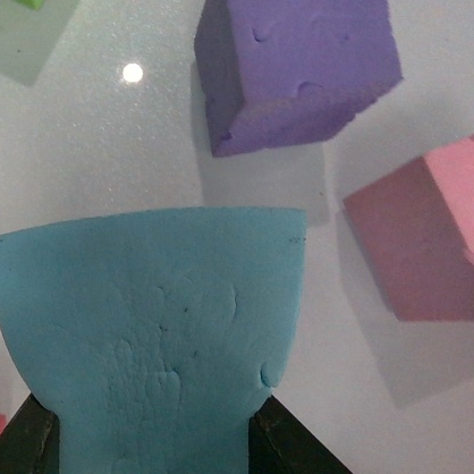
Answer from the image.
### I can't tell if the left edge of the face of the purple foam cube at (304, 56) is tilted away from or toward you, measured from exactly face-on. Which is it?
toward me

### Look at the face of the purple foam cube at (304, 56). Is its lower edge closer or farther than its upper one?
closer

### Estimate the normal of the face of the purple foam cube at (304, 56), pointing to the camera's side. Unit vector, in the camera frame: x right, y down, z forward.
(0.23, -0.11, -0.97)

